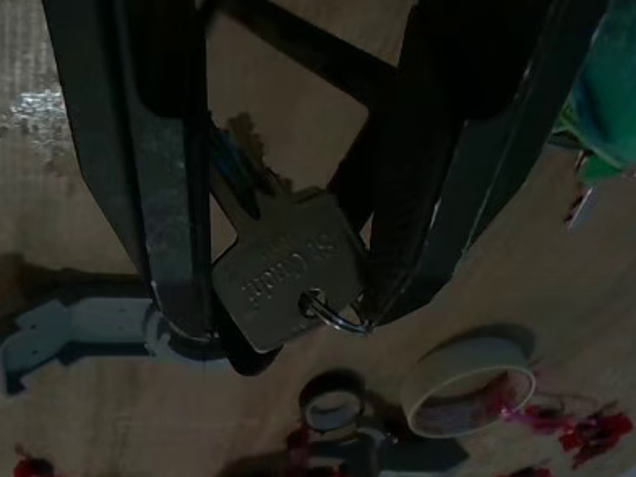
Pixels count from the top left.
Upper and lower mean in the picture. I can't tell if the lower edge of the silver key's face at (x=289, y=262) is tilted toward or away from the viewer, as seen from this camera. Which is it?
Away
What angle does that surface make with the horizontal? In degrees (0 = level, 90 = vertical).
36°
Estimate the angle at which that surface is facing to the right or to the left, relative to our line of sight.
Right by 4°
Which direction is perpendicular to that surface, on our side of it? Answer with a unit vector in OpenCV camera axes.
[0.11, 0.13, -0.98]
